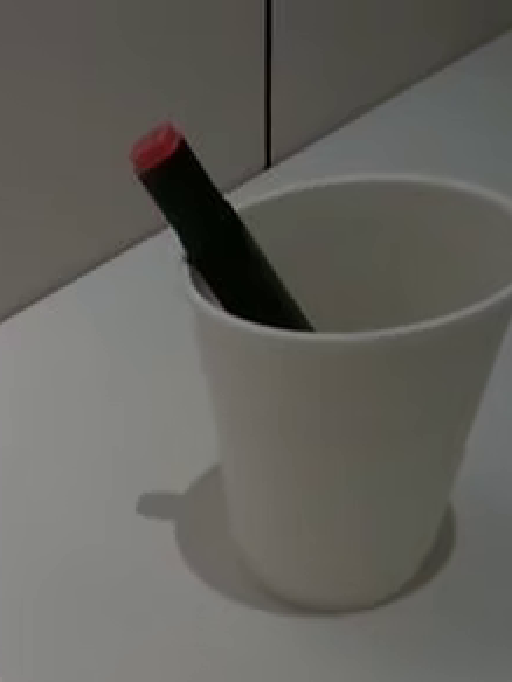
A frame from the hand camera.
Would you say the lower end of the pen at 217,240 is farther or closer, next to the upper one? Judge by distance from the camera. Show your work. Ends: lower 289,342; upper 142,137
Axis, upper to lower (right, down, forward): (0.52, 0.71, 0.47)
Result: Farther.
